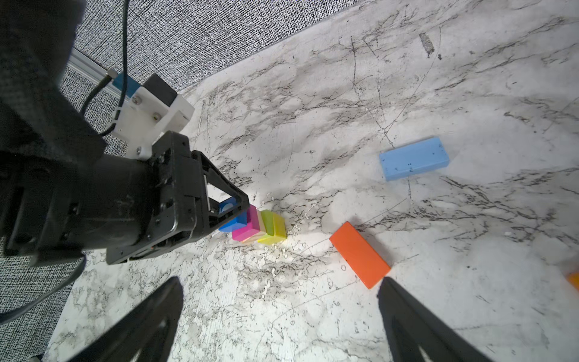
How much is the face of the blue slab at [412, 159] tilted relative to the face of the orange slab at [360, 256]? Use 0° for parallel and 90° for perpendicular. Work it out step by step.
Normal (right, down, forward): [-0.46, -0.36, -0.81]
Other normal: [-0.47, -0.35, -0.81]
Result: 1 deg.

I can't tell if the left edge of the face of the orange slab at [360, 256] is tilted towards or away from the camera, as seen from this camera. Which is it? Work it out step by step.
Normal (right, down, forward): [-0.47, -0.35, -0.81]
Result: Away from the camera.

